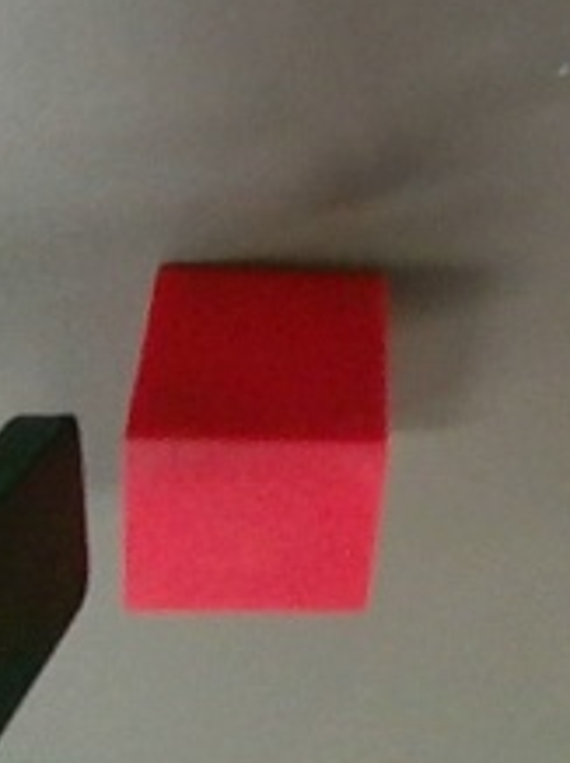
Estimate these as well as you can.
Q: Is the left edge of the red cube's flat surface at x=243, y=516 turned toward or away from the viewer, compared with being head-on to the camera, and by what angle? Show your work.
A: Normal (right, down, forward): x=-0.04, y=0.65, z=-0.76
Result: 4 degrees away
